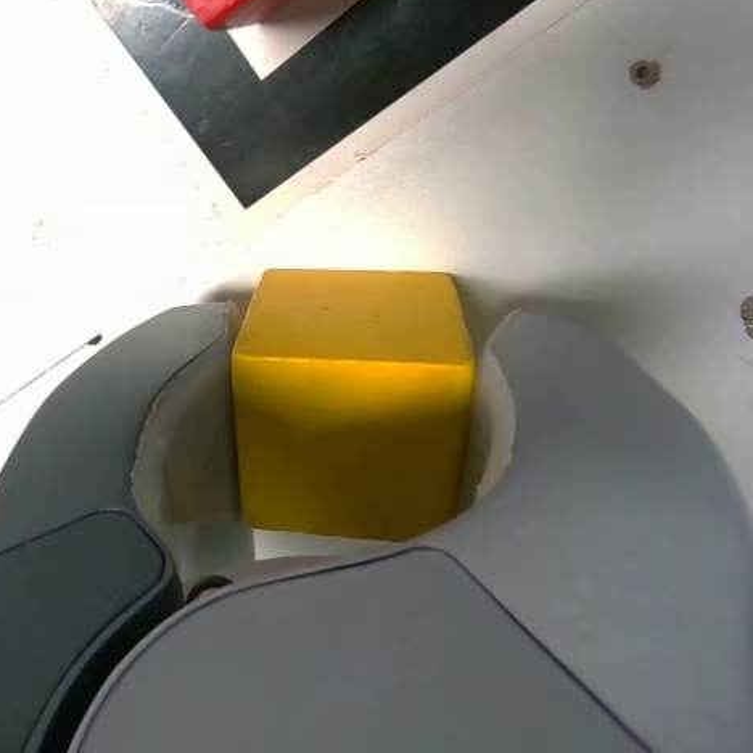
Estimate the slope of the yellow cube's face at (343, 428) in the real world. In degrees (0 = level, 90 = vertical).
3°.
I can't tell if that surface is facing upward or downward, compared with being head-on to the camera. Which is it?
Down.
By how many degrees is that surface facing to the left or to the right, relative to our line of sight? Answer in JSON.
{"direction": "left", "degrees": 4}
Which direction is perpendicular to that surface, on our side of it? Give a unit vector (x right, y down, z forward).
x=-0.01, y=0.46, z=-0.89
